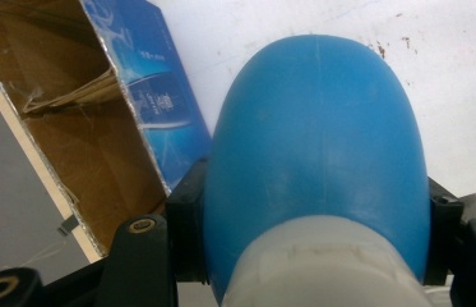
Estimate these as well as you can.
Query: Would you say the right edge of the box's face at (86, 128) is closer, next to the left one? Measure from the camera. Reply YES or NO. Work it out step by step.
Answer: Normal (right, down, forward): x=0.90, y=-0.30, z=-0.31
Result: NO
